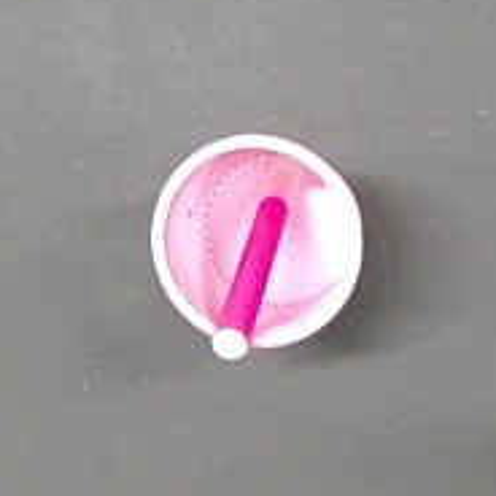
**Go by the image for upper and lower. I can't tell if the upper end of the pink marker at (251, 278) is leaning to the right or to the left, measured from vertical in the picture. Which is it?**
To the right.

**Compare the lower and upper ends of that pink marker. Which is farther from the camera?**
The upper end.

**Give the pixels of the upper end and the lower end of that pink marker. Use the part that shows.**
(277, 196) and (225, 359)

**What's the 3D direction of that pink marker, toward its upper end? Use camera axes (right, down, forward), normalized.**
(0.23, -0.65, 0.73)

